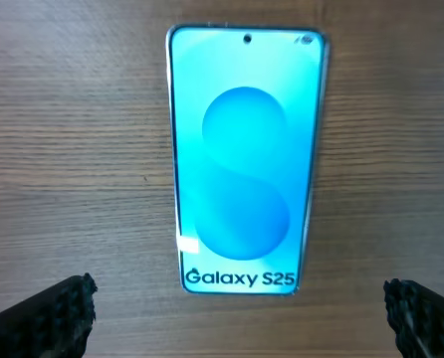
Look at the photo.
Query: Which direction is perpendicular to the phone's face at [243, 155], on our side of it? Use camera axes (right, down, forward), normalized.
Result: x=-0.06, y=0.37, z=-0.93
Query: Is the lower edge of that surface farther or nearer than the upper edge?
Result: farther
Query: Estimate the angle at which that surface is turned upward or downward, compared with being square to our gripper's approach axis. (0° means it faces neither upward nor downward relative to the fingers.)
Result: 4 deg up
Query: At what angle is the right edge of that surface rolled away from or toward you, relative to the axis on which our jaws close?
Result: 1 deg away
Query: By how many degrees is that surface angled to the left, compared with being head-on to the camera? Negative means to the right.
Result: 0
